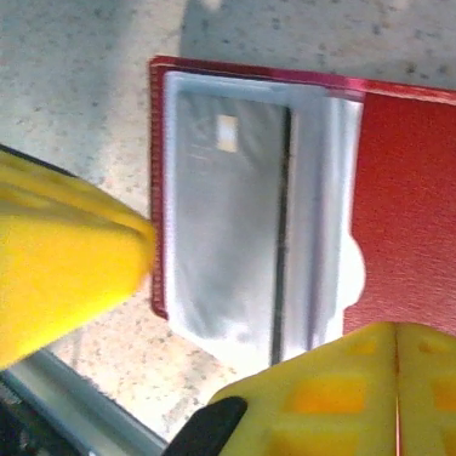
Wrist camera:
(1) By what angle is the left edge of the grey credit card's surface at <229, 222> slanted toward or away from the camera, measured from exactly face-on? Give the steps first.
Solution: Normal (right, down, forward): (-0.77, 0.21, -0.60)
Result: 52° away.
